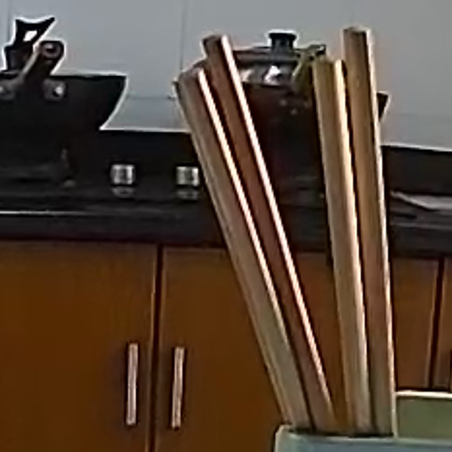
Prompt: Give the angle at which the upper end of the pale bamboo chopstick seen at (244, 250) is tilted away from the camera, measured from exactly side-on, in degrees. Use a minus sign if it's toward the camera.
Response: -24

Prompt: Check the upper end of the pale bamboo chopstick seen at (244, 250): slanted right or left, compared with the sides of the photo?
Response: Left.

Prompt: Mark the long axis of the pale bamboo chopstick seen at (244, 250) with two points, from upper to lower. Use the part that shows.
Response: (185, 71) and (299, 430)

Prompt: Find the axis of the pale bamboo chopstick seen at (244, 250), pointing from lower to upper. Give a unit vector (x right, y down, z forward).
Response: (-0.28, -0.88, -0.38)

